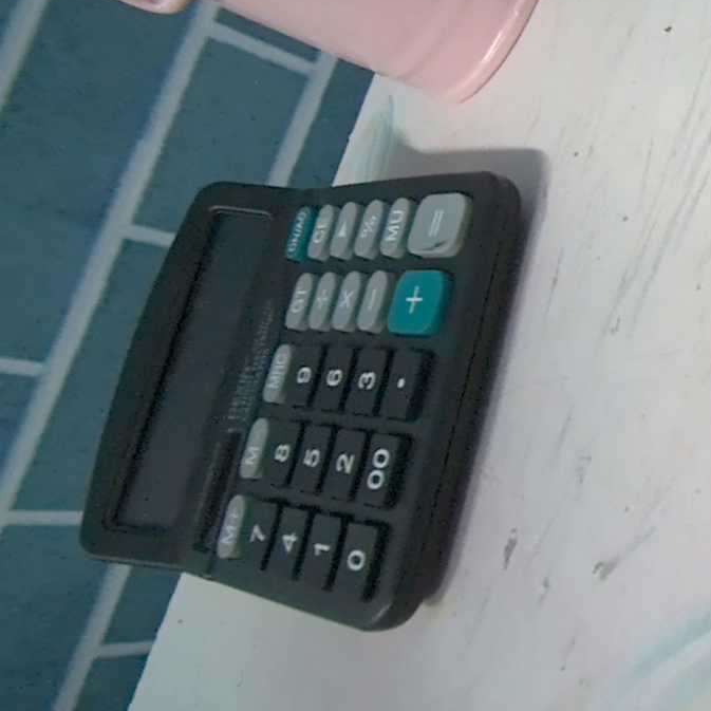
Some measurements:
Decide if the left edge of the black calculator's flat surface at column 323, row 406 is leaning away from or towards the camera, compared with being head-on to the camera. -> Away
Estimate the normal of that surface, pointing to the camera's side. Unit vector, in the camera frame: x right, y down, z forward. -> [-0.89, -0.20, -0.41]
